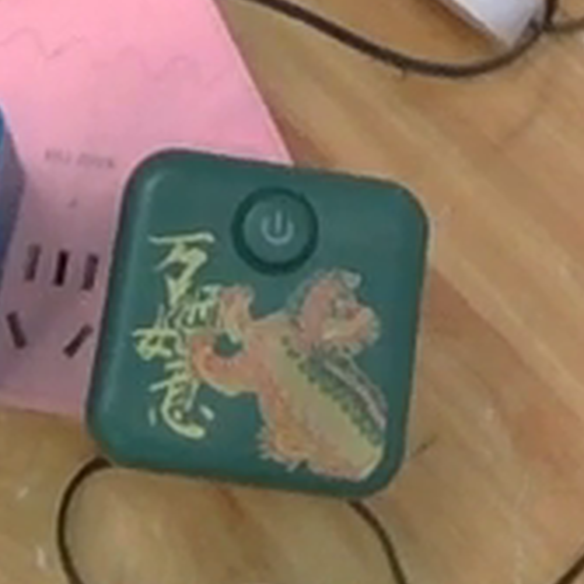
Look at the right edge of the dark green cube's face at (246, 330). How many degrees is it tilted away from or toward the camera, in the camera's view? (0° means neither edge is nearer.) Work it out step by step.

Normal (right, down, forward): [0.08, -0.12, -0.99]
Result: away by 3 deg

